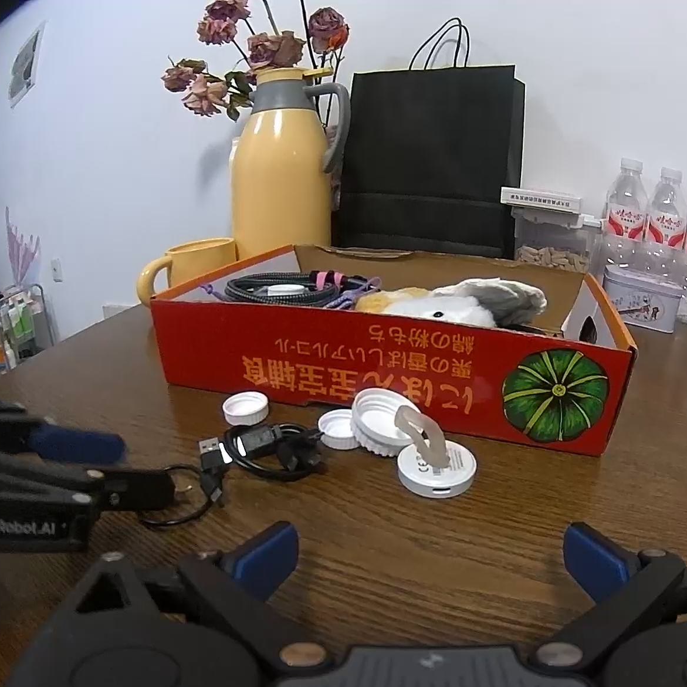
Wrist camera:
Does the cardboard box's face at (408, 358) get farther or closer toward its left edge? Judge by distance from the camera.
farther
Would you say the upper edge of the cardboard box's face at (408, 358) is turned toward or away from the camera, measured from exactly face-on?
toward
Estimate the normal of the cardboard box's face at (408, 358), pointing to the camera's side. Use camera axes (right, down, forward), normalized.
(-0.39, 0.39, -0.83)
